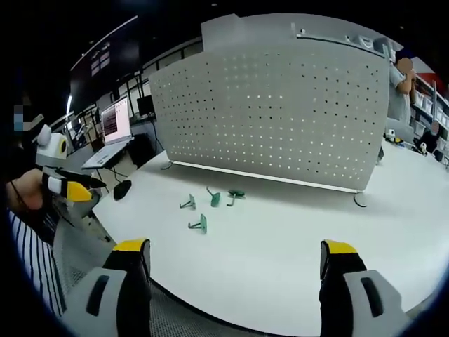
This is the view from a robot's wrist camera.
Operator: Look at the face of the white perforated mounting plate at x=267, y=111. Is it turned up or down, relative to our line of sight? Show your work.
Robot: Normal (right, down, forward): [-0.46, 0.52, -0.72]
Result: down
